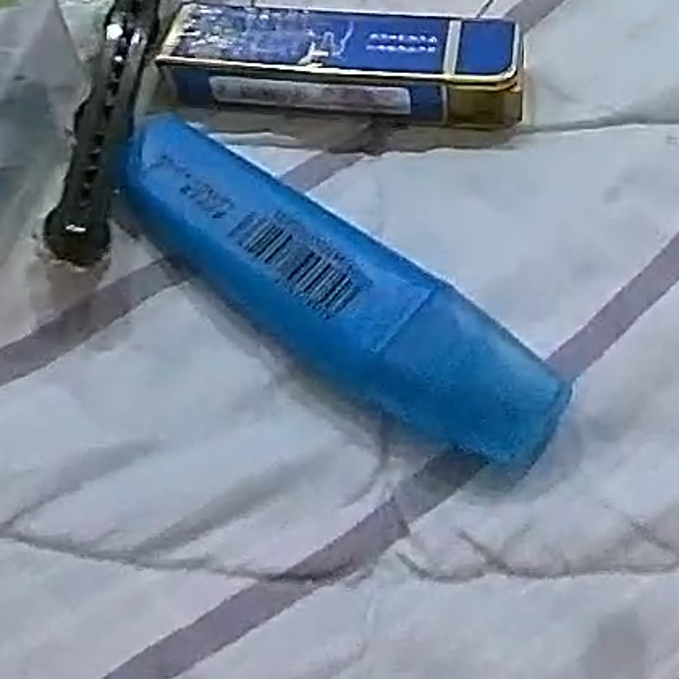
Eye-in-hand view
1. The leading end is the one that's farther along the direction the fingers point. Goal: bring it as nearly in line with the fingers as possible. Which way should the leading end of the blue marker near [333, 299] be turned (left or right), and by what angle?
turn it 50° right
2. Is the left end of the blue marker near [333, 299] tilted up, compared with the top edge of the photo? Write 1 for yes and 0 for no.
1
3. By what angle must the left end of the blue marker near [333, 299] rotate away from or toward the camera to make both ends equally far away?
turn it 26° toward the camera
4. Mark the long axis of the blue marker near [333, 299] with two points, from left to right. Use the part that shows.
[126, 139] and [549, 443]
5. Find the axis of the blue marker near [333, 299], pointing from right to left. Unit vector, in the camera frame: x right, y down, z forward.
x=-0.73, y=-0.56, z=0.38
